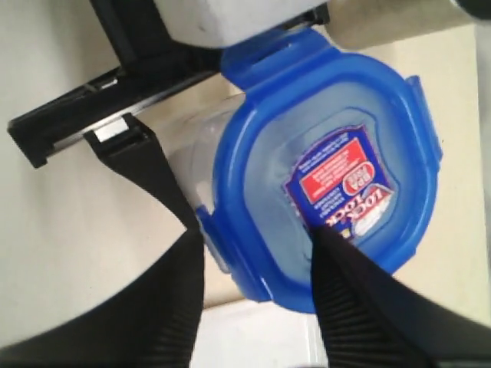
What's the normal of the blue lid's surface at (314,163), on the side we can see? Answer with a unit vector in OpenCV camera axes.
x=0.40, y=0.17, z=-0.90

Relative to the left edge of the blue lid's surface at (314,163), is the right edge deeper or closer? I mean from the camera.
deeper

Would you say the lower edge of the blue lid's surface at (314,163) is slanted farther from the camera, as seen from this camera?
yes

